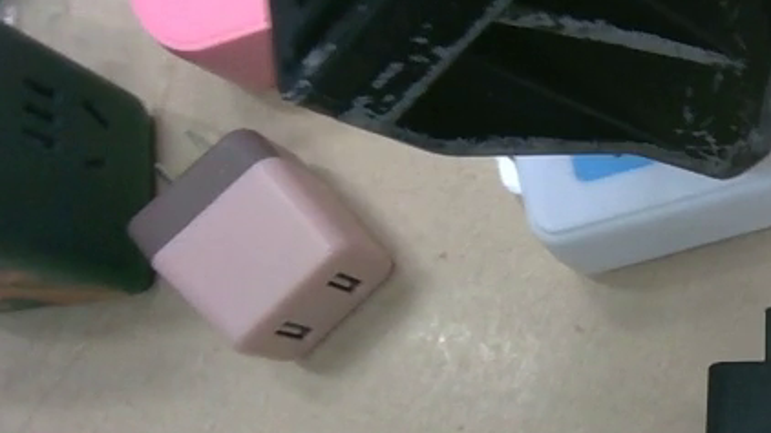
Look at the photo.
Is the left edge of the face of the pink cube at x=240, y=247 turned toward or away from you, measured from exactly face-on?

away

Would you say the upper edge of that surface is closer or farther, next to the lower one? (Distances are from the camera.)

farther

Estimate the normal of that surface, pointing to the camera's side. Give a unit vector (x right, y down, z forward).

x=-0.41, y=-0.27, z=-0.87

